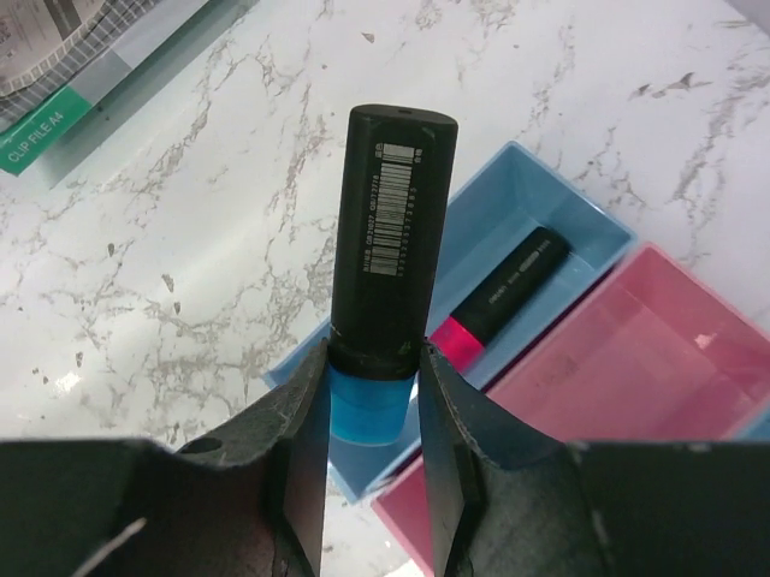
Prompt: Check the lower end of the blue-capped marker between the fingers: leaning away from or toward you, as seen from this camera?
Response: Away.

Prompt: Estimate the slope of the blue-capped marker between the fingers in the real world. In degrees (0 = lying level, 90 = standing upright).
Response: 33°.

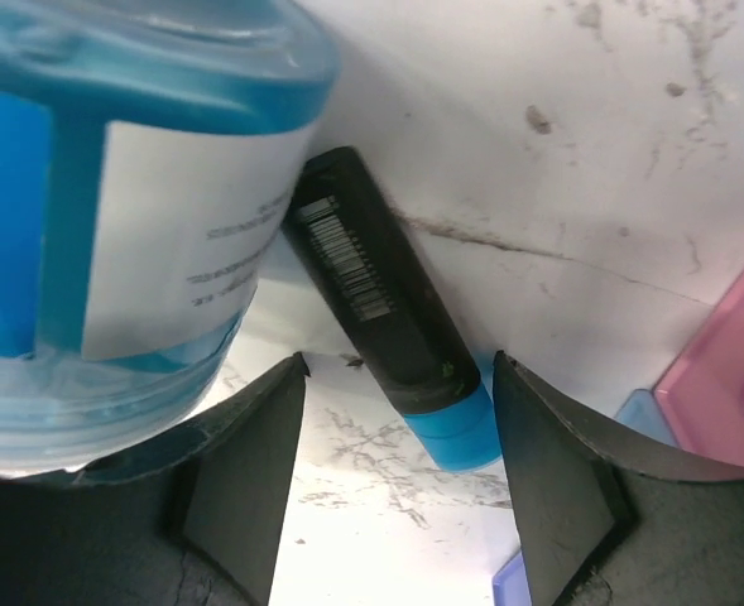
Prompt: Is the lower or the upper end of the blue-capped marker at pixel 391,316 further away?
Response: Lower.

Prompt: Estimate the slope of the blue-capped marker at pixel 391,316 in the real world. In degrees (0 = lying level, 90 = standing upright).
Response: 5°.

